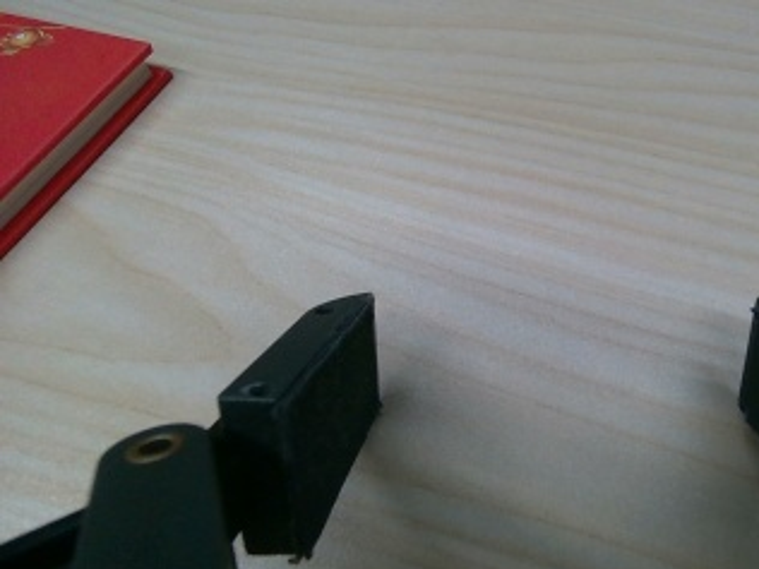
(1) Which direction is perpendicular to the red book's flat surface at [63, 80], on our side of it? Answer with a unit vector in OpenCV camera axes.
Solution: [-0.19, -0.49, -0.85]
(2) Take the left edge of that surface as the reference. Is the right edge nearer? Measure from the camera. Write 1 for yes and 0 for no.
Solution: 1
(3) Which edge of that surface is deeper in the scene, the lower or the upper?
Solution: the upper edge
